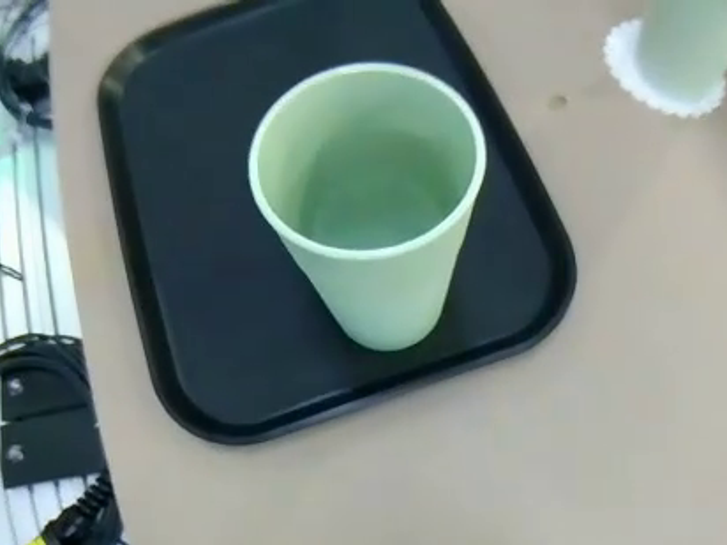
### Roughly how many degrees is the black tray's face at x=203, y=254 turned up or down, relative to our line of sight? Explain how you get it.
Normal (right, down, forward): x=-0.09, y=-0.38, z=-0.92
Result: Up by 25°

